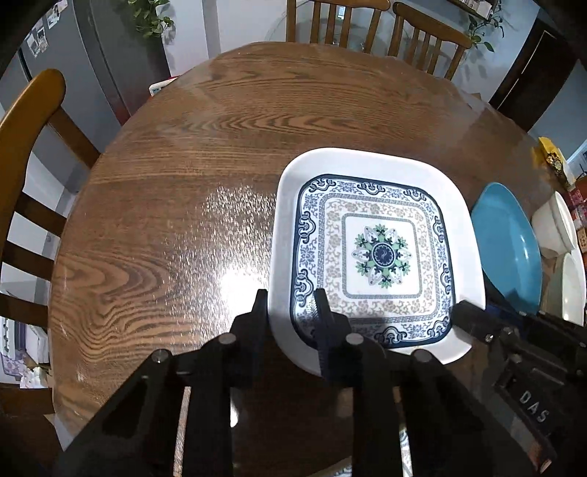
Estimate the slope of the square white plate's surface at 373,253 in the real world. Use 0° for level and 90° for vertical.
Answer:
2°
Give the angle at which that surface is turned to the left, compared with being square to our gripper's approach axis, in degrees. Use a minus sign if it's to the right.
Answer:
-2
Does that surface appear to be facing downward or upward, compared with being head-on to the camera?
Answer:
up
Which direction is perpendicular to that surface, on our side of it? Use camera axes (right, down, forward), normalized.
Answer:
[0.03, -0.37, -0.93]
